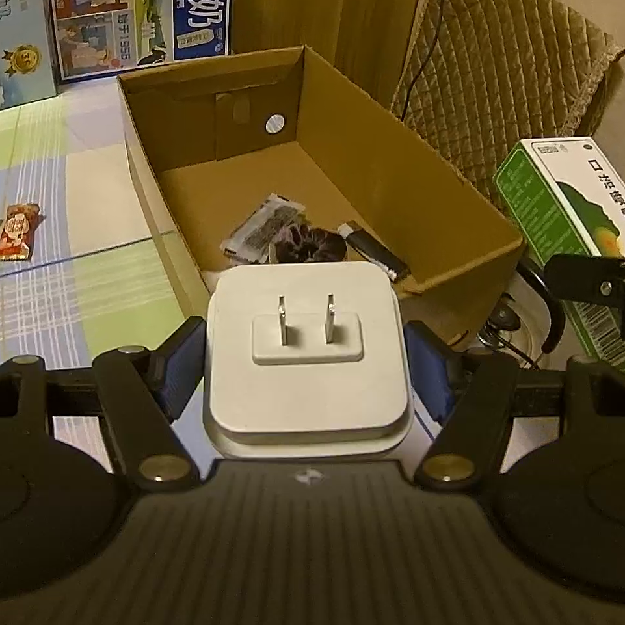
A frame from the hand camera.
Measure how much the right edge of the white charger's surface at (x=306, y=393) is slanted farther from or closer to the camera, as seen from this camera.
2 degrees closer to the camera.
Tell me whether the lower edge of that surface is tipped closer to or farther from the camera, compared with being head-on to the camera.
Closer to the camera.
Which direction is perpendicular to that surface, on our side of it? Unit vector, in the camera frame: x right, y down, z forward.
x=-0.02, y=-0.61, z=-0.79
